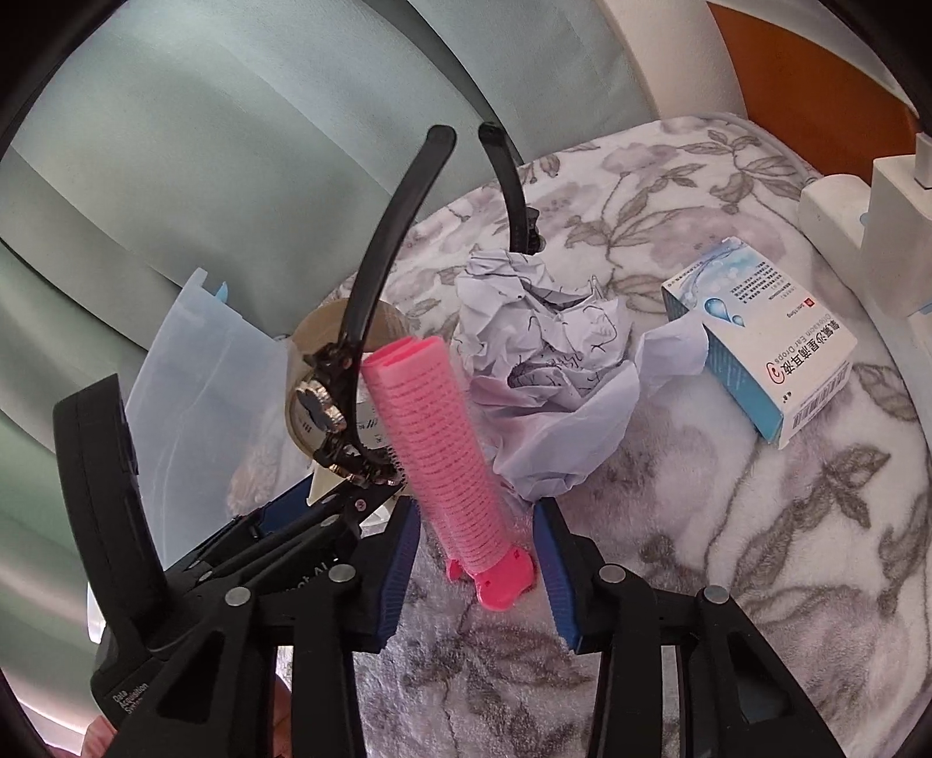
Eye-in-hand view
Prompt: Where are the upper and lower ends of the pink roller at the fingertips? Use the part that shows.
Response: (x=393, y=342) and (x=510, y=607)

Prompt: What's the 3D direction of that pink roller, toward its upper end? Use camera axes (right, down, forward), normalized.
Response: x=-0.29, y=-0.86, z=-0.42

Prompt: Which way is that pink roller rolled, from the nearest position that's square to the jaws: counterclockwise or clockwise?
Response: CCW

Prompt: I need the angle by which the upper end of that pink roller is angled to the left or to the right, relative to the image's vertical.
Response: Left by 24 degrees

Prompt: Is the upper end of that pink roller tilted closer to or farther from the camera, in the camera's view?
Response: Closer

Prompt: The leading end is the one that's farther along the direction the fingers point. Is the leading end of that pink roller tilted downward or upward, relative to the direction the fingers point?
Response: Down

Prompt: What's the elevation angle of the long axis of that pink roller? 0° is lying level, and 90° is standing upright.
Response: 57 degrees

